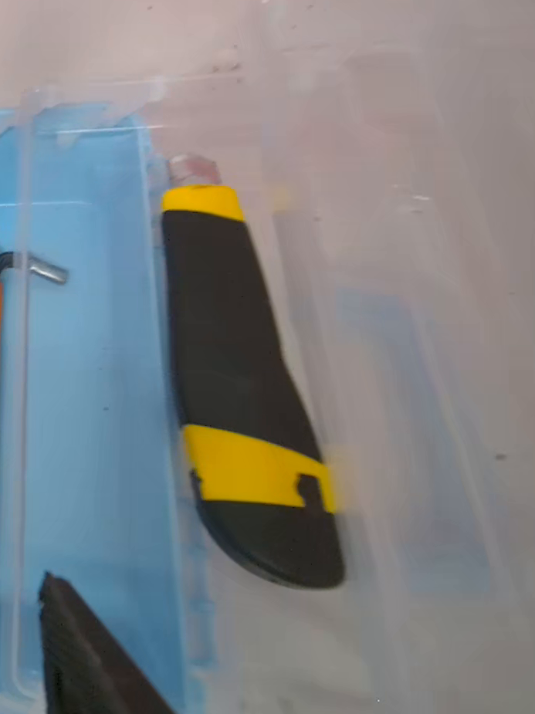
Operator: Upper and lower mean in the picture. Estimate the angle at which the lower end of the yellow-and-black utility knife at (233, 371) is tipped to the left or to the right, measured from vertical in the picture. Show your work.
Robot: Ends: lower (283, 588); upper (190, 182)
Result: 13 degrees right
